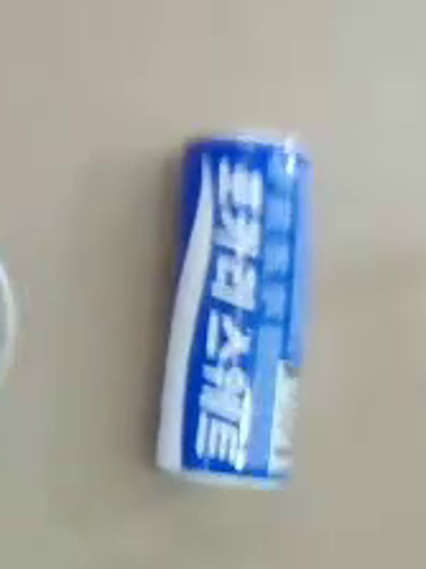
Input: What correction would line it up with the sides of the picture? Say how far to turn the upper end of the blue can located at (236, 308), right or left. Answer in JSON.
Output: {"turn": "left", "degrees": 4}
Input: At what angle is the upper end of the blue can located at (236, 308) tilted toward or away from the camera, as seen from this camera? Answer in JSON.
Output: {"direction": "away", "degrees": 7}
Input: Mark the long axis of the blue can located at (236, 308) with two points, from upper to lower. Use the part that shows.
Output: (246, 133) and (219, 483)
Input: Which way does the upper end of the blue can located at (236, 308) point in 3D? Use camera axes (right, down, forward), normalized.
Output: [0.09, -0.99, 0.14]
